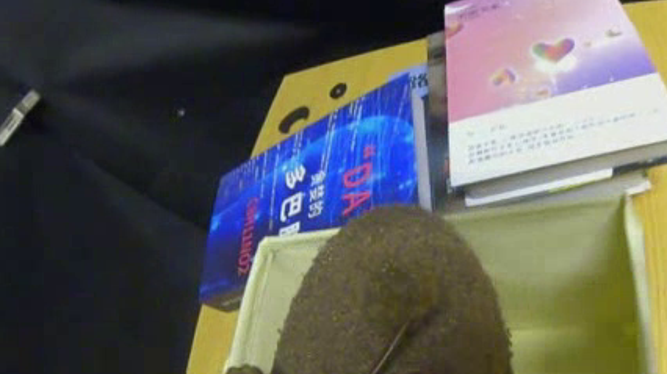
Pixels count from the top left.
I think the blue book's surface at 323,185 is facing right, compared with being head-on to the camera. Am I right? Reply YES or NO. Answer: NO
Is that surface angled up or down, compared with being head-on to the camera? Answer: up
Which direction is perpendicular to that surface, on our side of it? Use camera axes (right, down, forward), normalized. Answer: x=-0.71, y=-0.45, z=-0.54
